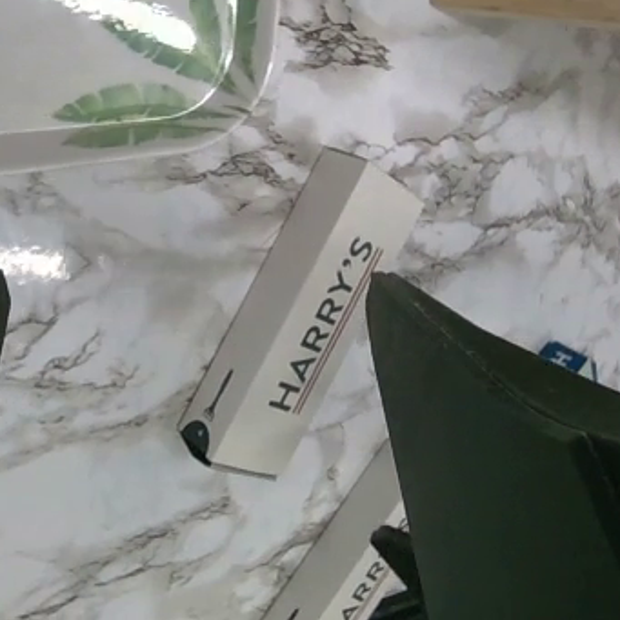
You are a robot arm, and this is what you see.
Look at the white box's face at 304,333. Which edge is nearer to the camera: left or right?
Left
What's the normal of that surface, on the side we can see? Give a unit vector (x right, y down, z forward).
[0.64, 0.37, -0.67]
